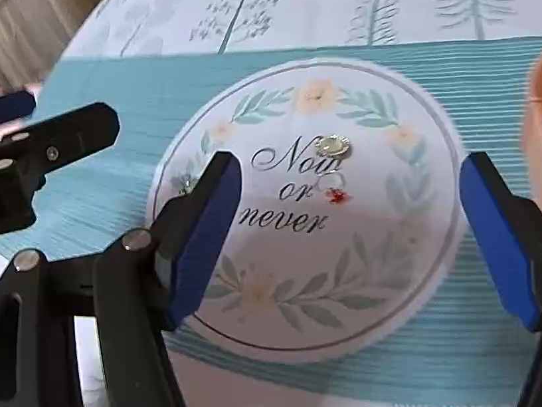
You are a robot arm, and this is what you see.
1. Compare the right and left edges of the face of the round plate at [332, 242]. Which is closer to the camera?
right
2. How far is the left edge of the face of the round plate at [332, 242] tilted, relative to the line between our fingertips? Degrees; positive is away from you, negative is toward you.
12
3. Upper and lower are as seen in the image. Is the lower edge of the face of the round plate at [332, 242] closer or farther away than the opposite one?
closer
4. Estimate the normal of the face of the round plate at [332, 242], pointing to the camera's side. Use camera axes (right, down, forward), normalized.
[-0.36, -0.41, -0.84]
